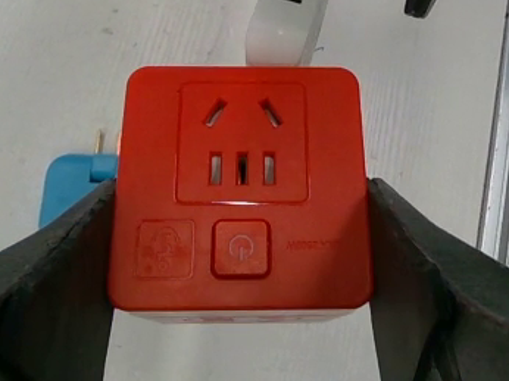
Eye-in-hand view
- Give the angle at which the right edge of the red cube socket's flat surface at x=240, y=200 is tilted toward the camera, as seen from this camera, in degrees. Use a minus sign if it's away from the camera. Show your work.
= Normal (right, down, forward): (0.00, -0.25, -0.97)
Result: 2
